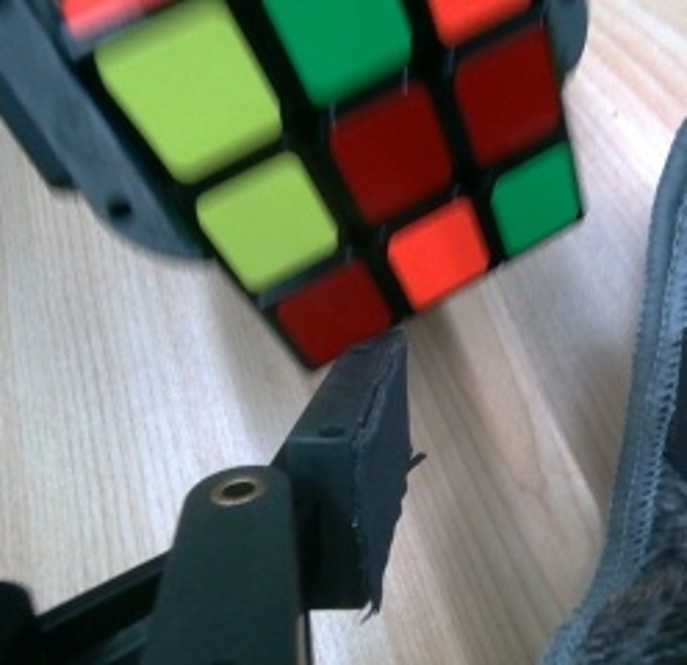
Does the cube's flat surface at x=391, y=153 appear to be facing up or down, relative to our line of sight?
Down.

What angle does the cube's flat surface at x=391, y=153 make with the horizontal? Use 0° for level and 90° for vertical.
67 degrees.

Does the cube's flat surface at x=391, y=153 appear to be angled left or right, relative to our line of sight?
Right.

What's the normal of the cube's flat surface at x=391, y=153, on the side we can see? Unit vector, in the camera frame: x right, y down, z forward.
(0.18, 0.56, -0.81)

